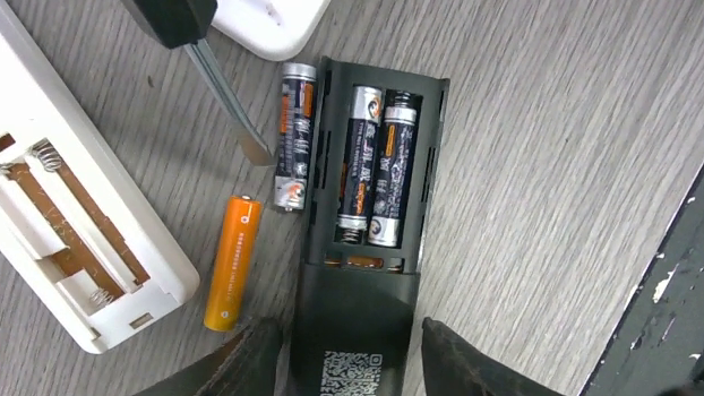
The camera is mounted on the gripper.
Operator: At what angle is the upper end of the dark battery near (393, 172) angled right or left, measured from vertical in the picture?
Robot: 9 degrees right.
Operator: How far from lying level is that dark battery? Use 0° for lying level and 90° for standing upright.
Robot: 2 degrees.
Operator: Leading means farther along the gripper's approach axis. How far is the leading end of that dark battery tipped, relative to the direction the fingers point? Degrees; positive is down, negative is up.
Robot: -49
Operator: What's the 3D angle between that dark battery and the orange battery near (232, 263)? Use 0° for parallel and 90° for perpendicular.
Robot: 6 degrees.
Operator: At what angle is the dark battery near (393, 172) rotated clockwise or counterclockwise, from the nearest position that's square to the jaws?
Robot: 10 degrees clockwise.
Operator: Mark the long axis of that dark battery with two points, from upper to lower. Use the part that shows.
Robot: (405, 92) and (381, 246)
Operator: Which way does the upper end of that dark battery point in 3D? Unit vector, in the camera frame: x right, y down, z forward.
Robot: [0.14, -0.99, 0.00]
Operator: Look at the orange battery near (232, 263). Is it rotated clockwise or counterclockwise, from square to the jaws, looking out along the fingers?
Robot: Clockwise.
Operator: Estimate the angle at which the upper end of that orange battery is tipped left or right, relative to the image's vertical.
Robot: 11 degrees right.
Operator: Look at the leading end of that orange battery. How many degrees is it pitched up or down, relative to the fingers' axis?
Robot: 51 degrees up.
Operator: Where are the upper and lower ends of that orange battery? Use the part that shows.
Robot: (245, 197) and (220, 331)
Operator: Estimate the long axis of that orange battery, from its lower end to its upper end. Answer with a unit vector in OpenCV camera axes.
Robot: [0.23, -0.97, -0.04]
